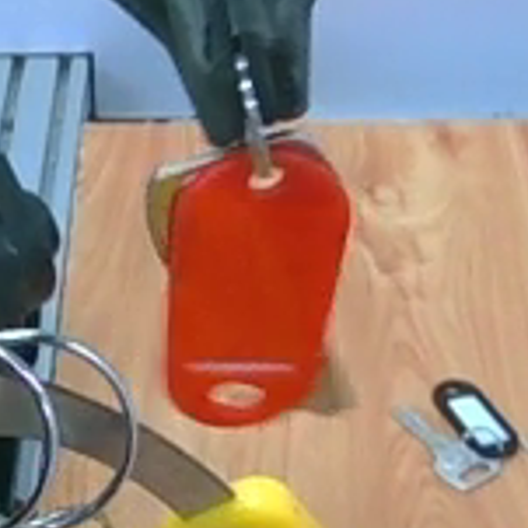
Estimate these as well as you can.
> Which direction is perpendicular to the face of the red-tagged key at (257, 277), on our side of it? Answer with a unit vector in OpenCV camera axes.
(0.08, 0.50, -0.86)
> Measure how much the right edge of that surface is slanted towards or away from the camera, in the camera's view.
away by 5 degrees
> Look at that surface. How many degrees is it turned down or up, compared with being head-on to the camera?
down by 31 degrees
